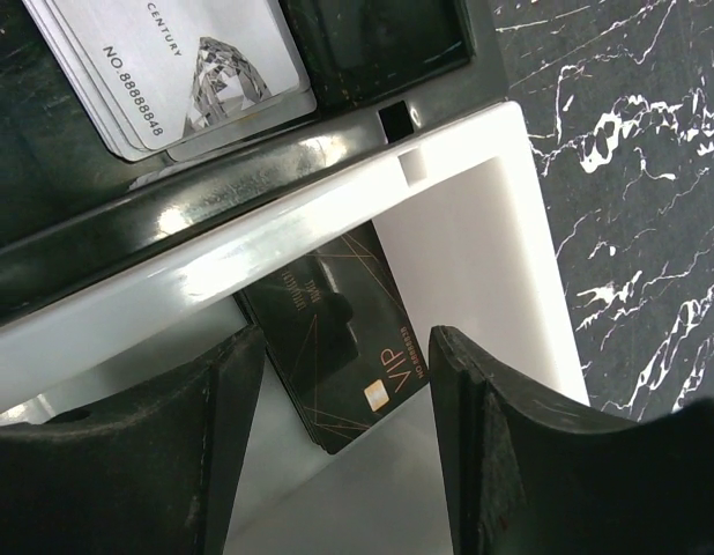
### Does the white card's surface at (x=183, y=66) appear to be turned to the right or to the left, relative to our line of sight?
To the right

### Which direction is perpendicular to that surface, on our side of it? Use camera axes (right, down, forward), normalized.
x=0.49, y=0.11, z=-0.87

